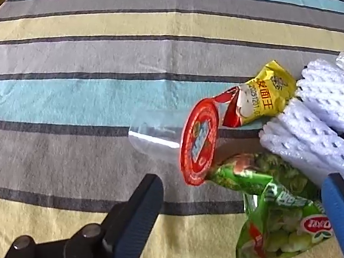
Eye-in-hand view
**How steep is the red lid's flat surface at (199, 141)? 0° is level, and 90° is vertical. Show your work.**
Normal (right, down, forward): x=0.81, y=0.09, z=-0.58
Up: x=-0.01, y=-0.58, z=-0.82
Result: 65 degrees.

